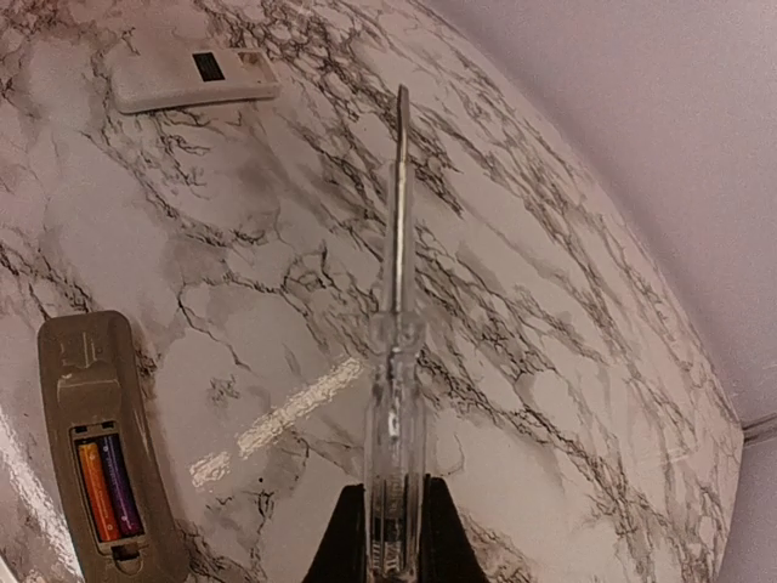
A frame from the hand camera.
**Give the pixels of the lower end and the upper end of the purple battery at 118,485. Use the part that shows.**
133,535 and 106,435

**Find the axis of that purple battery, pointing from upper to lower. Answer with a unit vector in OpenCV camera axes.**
(0.33, 0.90, -0.28)

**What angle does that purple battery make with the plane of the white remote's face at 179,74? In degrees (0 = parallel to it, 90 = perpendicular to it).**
1°

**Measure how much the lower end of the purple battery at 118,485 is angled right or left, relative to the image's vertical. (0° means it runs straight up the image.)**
right by 15°

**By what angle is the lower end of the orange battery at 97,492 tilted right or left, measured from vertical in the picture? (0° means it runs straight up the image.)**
right by 13°

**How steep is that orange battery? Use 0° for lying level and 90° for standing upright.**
1°

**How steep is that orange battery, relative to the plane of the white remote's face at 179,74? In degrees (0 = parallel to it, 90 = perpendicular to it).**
1°

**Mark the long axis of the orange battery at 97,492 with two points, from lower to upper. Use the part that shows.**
110,540 and 87,444

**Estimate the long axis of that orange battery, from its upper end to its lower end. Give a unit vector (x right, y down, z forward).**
(0.31, 0.90, -0.30)

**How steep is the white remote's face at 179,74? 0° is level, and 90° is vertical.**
2°

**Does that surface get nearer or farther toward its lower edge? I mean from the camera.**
nearer

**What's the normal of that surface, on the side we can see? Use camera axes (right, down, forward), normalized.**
(0.45, -0.39, -0.80)

